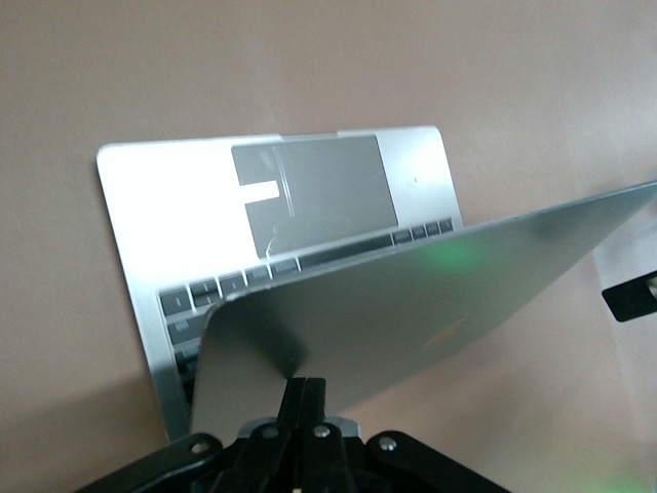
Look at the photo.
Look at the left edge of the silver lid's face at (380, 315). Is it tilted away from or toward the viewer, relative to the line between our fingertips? Toward.
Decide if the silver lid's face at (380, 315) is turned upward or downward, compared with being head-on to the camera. Down.
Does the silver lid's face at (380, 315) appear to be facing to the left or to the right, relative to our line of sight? Right.
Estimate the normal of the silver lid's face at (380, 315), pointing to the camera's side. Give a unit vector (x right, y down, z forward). [0.49, 0.71, -0.50]
